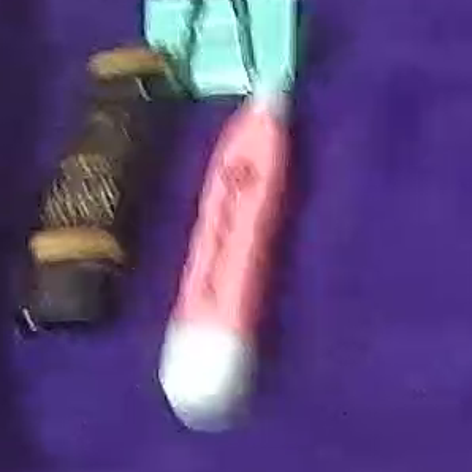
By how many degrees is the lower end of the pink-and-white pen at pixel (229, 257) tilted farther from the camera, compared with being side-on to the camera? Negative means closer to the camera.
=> -40
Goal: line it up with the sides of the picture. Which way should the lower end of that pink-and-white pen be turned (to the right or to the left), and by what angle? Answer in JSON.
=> {"turn": "right", "degrees": 10}
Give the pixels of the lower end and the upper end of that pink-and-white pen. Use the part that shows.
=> (202, 429) and (265, 88)
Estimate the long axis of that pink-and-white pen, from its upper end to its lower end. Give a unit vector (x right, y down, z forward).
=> (-0.14, 0.75, -0.64)
